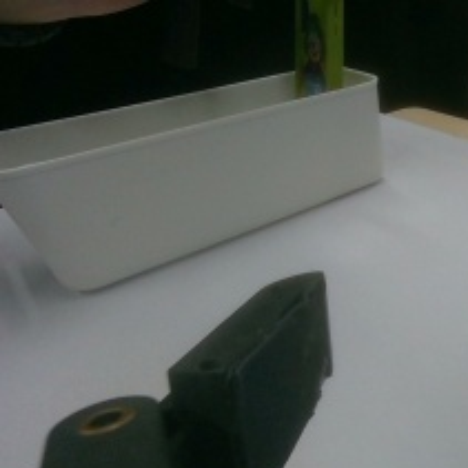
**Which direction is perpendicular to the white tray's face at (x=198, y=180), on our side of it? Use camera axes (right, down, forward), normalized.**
(0.33, 0.37, -0.87)

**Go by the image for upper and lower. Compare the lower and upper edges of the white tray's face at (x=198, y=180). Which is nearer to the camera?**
the upper edge

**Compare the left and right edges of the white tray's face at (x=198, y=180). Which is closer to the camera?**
the left edge

